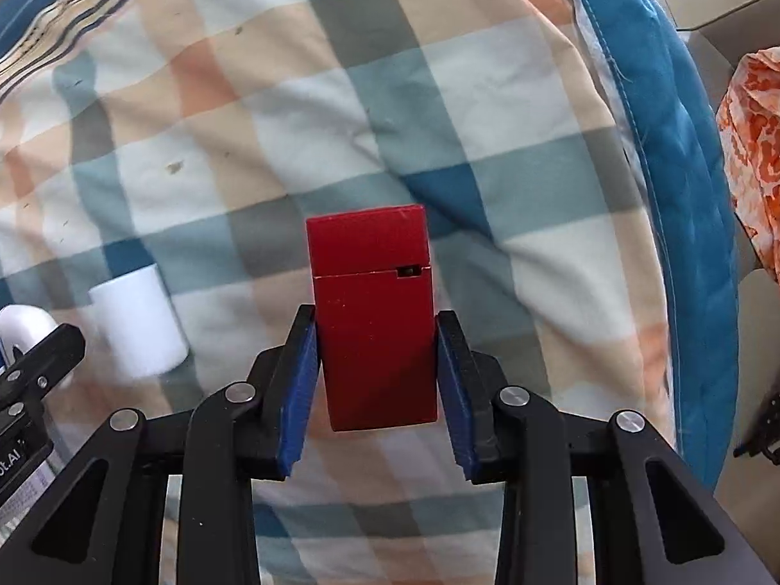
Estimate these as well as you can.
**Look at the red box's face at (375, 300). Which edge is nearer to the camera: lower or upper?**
Upper.

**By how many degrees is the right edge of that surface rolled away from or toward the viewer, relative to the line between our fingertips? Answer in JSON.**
{"direction": "toward", "degrees": 1}

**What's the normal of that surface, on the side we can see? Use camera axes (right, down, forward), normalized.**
[0.02, 0.21, -0.98]

